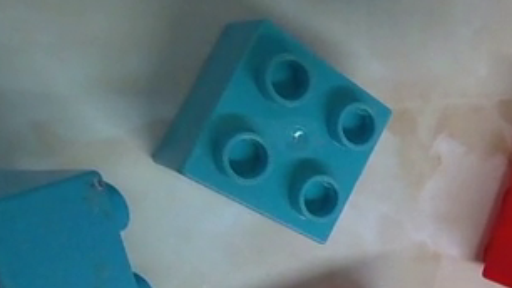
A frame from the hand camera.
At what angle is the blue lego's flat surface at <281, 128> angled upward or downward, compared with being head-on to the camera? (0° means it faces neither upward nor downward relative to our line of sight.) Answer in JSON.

{"direction": "down", "degrees": 3}

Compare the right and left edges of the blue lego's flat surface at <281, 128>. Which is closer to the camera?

the left edge

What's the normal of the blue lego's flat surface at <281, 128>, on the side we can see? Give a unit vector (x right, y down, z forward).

x=0.34, y=0.06, z=-0.94

